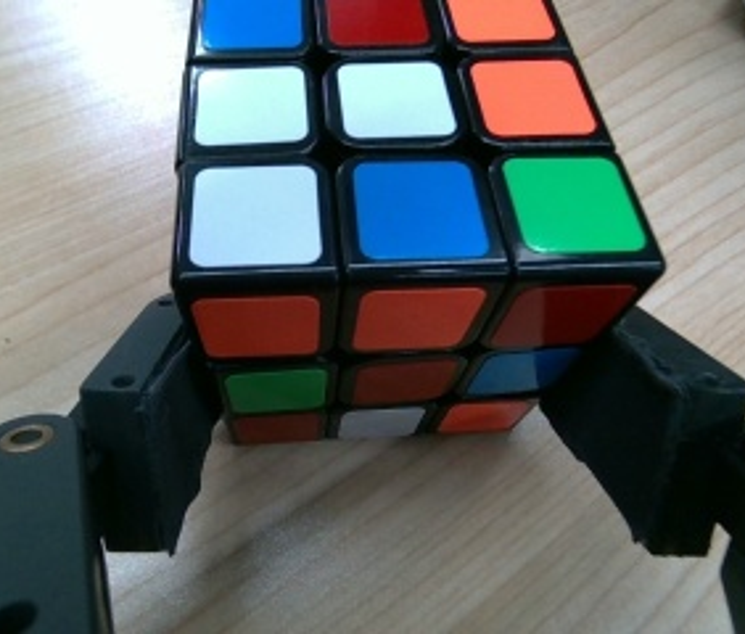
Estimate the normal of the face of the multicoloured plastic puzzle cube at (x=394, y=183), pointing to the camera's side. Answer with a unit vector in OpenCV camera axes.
[0.12, -0.42, -0.90]
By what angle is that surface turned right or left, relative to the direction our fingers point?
4° right
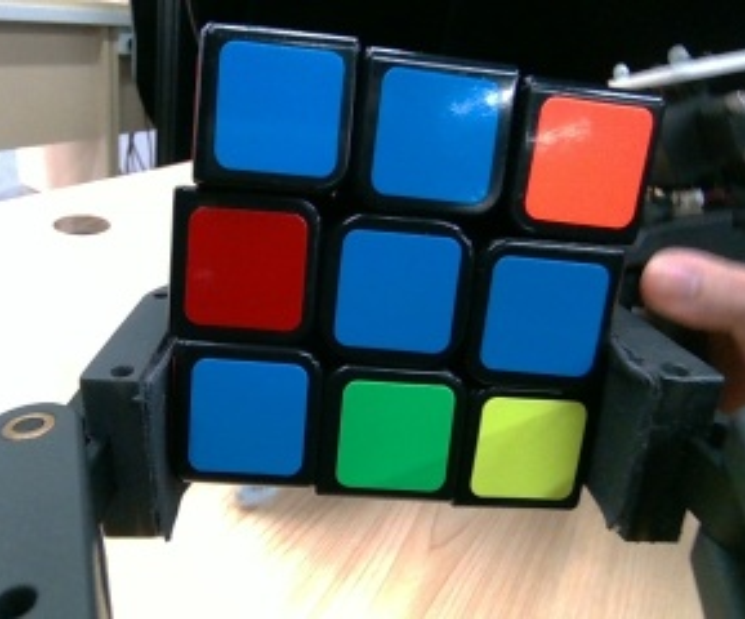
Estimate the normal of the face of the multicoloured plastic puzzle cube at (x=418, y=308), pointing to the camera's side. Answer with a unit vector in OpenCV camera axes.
[0.11, 0.16, -0.98]
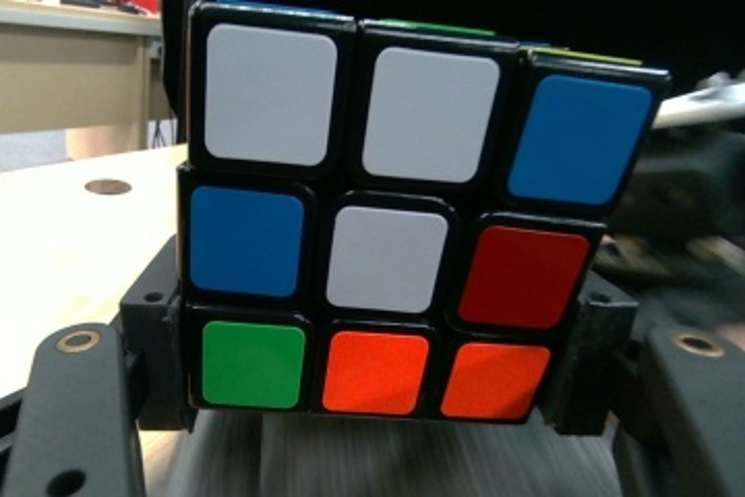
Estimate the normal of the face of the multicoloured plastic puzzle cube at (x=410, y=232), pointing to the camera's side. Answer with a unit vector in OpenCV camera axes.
[0.13, 0.35, -0.93]
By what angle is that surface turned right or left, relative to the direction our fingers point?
1° left
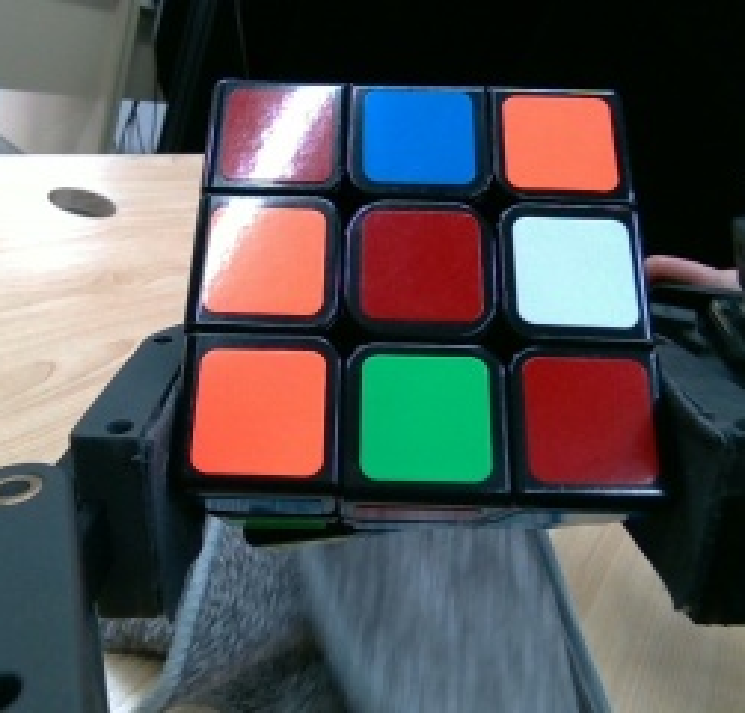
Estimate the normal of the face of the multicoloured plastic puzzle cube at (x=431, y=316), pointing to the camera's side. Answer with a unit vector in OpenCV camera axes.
[0.02, -0.30, -0.96]
